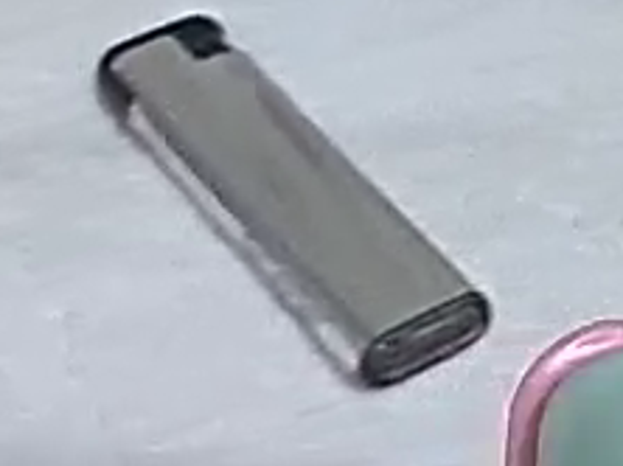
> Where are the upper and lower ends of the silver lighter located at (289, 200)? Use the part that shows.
(140, 24) and (440, 374)
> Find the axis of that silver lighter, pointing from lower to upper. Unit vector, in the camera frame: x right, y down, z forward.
[-0.52, -0.60, 0.61]
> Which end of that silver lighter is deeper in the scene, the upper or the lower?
upper
